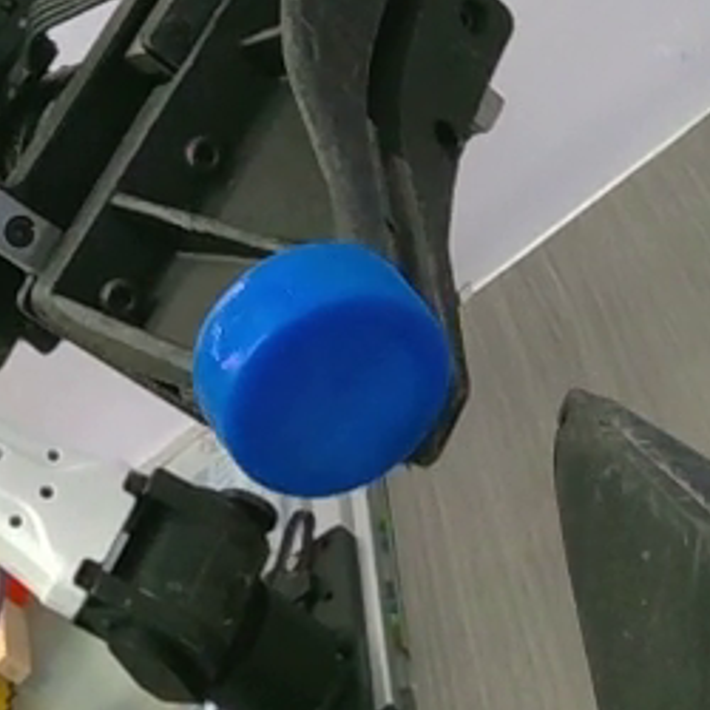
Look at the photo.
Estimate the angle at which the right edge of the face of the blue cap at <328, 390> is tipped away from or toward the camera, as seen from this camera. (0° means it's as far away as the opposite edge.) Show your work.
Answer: Normal (right, down, forward): (0.37, 0.48, -0.80)
Result: Away from the camera by 24°.
